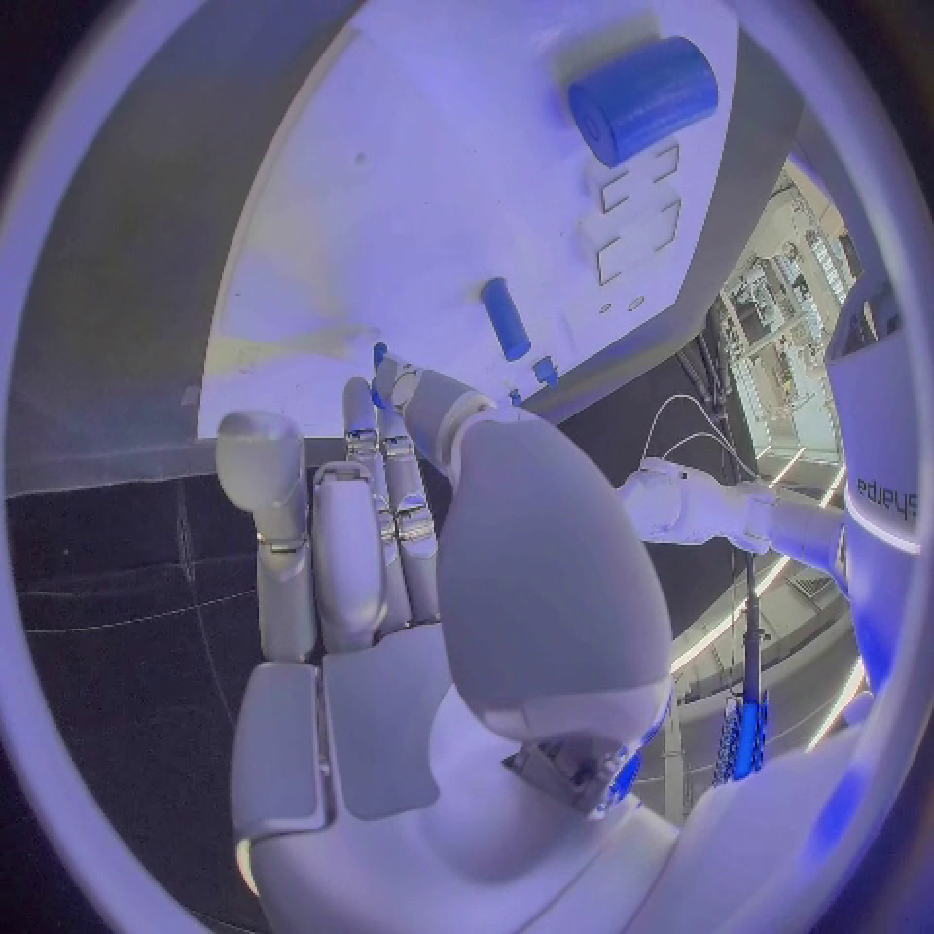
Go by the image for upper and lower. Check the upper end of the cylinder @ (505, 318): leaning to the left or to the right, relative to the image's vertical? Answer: left
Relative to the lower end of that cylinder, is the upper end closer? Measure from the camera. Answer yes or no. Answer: no
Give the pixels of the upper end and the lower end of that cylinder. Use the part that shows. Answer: (488, 282) and (521, 355)
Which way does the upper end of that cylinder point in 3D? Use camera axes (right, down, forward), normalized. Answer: (-0.34, -0.91, 0.22)
